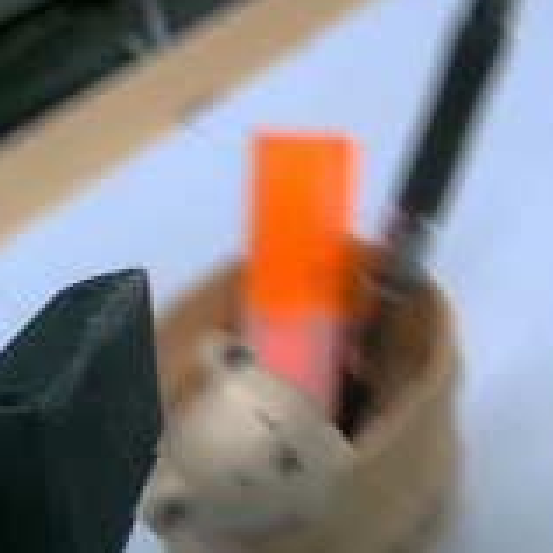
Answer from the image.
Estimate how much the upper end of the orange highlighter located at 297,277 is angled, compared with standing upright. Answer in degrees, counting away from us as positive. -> 35
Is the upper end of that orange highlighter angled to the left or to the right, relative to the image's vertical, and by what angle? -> 0 deg
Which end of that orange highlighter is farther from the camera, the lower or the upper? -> lower
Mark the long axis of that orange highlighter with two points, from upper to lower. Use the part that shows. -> 297,130 and 298,418
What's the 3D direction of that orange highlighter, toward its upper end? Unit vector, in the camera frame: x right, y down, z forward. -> x=-0.01, y=-0.99, z=-0.14
